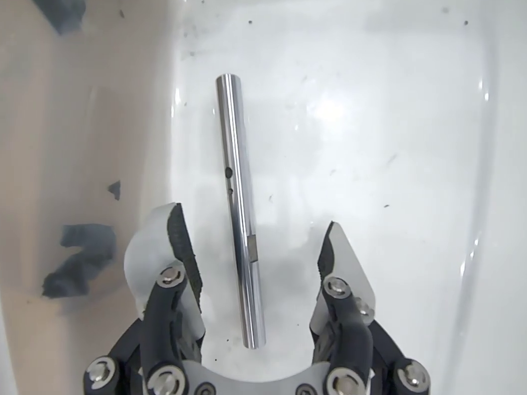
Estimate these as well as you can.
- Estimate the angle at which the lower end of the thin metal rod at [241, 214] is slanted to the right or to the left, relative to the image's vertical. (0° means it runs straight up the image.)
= 6° right.
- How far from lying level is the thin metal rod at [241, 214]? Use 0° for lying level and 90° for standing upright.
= 1°.
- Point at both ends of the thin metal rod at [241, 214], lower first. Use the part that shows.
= [256, 348] and [227, 73]
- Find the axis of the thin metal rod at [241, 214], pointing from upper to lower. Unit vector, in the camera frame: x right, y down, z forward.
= x=0.10, y=1.00, z=-0.01
